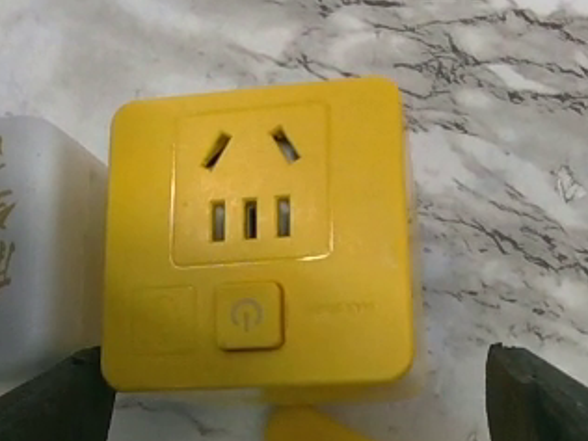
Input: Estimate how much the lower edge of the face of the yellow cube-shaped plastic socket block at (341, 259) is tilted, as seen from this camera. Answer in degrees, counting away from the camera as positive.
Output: -14
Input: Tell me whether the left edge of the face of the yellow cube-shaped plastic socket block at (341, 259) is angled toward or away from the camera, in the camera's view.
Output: Away
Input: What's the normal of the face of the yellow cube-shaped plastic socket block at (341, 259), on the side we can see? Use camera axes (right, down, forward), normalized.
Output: (-0.22, -0.28, -0.93)
